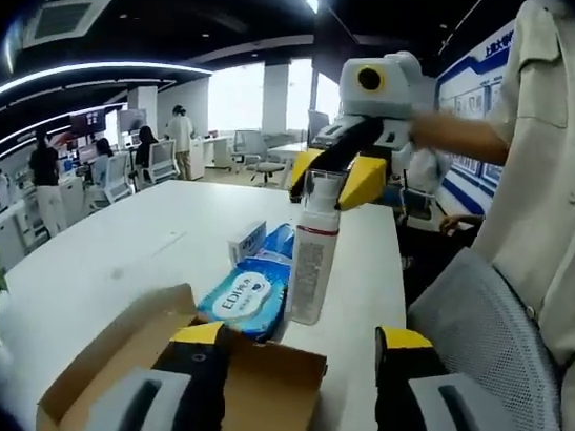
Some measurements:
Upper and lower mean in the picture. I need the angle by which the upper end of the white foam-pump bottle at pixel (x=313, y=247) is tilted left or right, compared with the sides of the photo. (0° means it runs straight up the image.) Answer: right by 10°
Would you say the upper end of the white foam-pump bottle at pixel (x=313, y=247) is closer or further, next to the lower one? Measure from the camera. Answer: closer
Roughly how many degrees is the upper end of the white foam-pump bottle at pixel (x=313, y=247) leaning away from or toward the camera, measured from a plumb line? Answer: away by 13°
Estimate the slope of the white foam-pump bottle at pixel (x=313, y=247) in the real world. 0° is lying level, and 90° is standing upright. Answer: 76°
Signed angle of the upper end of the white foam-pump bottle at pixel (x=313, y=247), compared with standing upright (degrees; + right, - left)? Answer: 5
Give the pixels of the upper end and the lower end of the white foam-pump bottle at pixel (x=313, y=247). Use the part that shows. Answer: (x=326, y=171) and (x=299, y=323)
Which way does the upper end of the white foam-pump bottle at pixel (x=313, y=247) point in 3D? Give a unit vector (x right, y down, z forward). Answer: x=0.14, y=-0.97, z=-0.21
